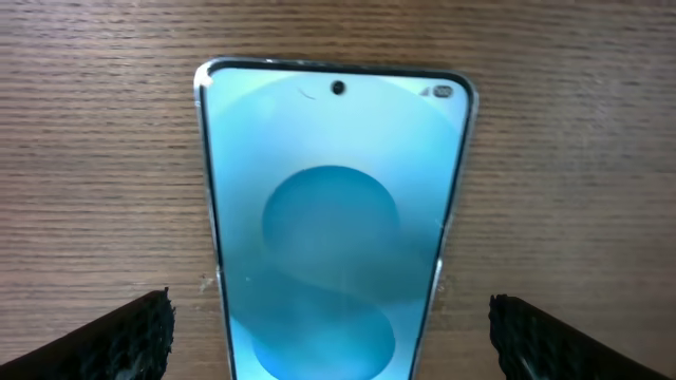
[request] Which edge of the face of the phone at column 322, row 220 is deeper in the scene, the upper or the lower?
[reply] The lower edge.
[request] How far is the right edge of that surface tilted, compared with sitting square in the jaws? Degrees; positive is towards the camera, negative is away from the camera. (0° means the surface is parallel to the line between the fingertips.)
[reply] -2
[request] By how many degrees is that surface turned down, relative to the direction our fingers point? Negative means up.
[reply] -1
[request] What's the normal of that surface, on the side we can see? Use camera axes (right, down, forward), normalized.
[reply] x=0.03, y=0.43, z=-0.90
